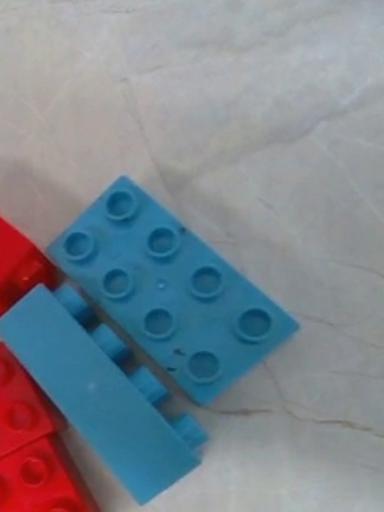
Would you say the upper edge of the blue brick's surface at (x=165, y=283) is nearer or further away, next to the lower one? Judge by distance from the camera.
further away

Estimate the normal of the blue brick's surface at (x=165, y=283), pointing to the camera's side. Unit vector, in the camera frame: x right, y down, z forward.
x=0.00, y=-0.26, z=-0.97

